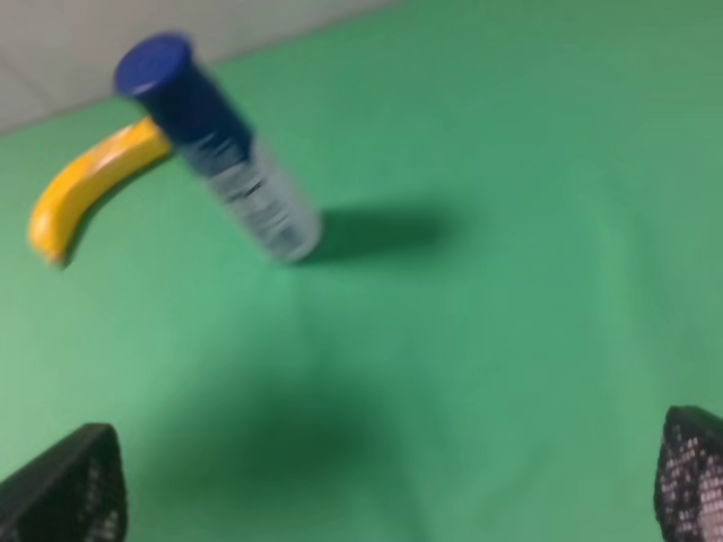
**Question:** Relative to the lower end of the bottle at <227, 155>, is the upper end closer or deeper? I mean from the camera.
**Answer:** closer

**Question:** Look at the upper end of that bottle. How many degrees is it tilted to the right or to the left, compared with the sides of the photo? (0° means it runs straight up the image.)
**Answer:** left by 39 deg

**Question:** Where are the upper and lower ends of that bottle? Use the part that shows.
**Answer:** <137, 44> and <307, 254>

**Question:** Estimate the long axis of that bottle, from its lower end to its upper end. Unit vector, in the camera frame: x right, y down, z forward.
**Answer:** x=-0.38, y=-0.52, z=-0.77

